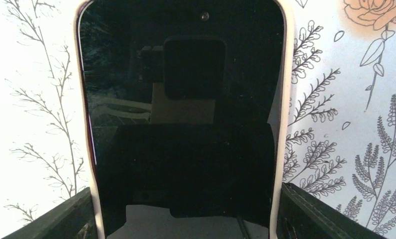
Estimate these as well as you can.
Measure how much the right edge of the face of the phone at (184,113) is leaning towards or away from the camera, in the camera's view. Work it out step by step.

Normal (right, down, forward): [0.07, 0.20, -0.98]
Result: 0 degrees

